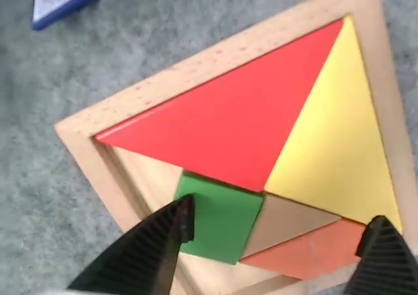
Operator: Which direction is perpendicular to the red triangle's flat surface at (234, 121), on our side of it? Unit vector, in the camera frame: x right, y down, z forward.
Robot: (0.04, 0.37, -0.93)
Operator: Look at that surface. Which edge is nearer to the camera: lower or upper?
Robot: Upper.
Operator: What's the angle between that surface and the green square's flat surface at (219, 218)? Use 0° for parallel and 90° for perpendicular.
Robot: 2°.
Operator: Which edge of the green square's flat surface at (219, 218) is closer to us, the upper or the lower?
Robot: Upper.
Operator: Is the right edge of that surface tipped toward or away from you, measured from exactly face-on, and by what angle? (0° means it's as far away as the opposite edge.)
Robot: Away by 2°.
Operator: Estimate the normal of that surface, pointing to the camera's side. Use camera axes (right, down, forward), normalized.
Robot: (0.00, 0.37, -0.93)
